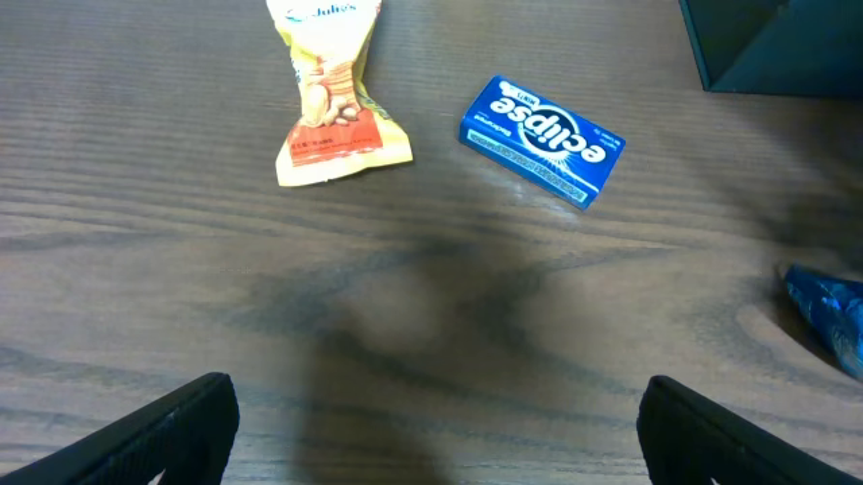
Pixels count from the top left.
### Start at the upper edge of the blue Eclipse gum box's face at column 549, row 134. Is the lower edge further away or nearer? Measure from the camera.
nearer

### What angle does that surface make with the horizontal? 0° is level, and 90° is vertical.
2 degrees

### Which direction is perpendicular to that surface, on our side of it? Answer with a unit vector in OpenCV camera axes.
x=0.03, y=-0.36, z=-0.93

